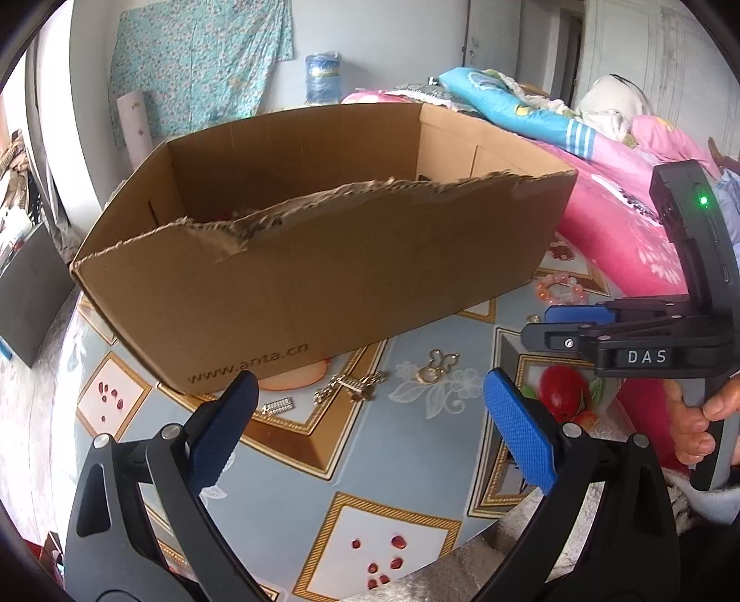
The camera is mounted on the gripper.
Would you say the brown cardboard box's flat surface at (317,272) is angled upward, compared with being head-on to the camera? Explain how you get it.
Normal (right, down, forward): x=0.39, y=0.71, z=-0.59
Result: no
